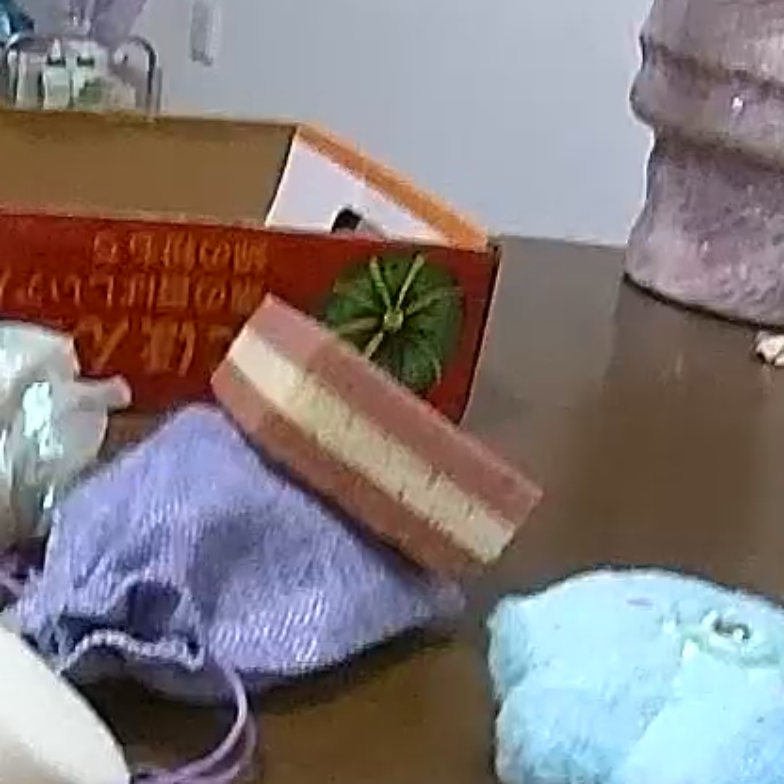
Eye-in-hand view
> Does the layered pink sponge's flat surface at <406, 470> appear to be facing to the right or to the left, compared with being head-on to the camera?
right
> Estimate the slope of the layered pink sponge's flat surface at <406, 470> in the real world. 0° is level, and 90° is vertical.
76 deg
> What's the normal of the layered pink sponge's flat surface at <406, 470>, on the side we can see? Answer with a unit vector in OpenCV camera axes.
(0.24, 0.13, -0.96)
